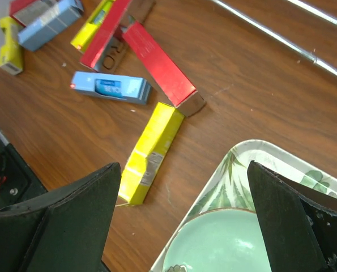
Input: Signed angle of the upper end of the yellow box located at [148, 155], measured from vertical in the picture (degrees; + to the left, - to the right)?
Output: -24
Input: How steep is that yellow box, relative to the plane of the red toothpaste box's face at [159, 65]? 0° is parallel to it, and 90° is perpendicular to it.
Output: 2 deg
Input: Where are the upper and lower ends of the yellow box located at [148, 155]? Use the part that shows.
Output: [170, 105] and [124, 208]
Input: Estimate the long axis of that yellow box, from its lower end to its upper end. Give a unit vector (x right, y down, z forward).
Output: x=0.41, y=-0.91, z=0.07
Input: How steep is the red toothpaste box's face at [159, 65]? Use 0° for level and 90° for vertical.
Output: 1 deg
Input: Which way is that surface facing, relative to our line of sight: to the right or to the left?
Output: to the left
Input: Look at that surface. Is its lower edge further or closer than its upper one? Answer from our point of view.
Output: closer
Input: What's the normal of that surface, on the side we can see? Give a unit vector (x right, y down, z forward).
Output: x=-0.42, y=-0.22, z=-0.88
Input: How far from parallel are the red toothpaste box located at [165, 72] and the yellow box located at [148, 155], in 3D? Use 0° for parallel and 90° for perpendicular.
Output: 60 deg
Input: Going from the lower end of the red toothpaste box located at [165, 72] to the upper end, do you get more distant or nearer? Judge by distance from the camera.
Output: more distant
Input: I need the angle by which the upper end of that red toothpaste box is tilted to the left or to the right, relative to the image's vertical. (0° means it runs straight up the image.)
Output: 39 deg to the left
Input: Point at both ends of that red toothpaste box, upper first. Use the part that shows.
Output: [129, 27] and [197, 111]
